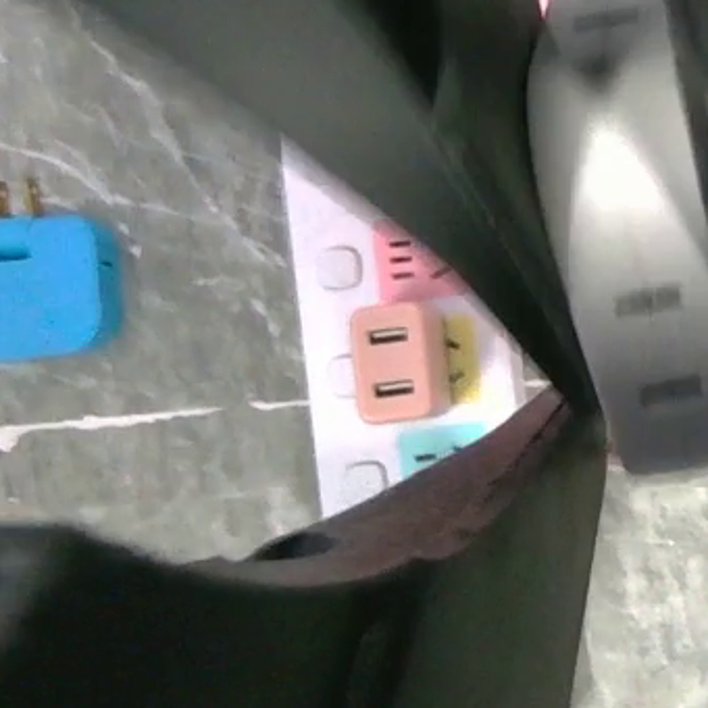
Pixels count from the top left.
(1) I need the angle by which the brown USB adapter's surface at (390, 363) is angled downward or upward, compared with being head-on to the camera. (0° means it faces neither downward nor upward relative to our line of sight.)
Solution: Upward by 1 degree.
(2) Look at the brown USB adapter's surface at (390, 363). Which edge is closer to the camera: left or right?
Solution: The right edge.
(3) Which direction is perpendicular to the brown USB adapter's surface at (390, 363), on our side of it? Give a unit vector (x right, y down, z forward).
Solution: x=-0.25, y=-0.03, z=-0.97
